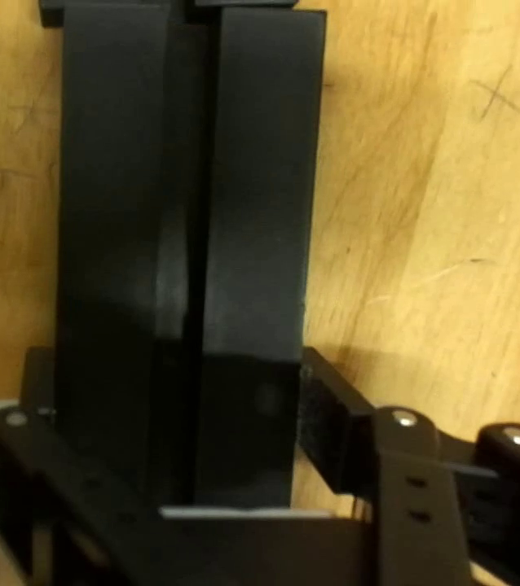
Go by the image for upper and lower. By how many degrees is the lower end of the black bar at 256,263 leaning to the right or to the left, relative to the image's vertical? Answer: 4 degrees left
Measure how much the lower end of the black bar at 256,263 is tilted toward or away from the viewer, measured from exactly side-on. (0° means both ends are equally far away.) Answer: 4 degrees away
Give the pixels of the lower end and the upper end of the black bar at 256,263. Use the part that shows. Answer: 241,508 and 272,4
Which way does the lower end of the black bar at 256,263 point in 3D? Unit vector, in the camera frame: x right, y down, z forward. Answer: x=-0.06, y=0.99, z=0.11
